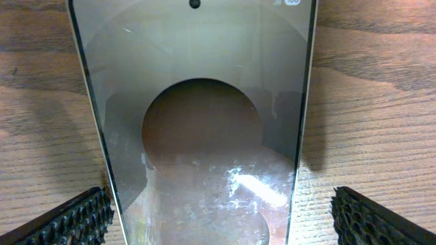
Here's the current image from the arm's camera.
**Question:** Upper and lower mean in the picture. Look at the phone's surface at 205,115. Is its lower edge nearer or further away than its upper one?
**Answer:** further away

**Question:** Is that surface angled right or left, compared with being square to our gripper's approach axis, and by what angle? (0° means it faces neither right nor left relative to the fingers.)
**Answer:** 4 deg right

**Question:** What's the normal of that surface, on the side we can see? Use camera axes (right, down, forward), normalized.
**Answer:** (0.06, 0.37, -0.93)

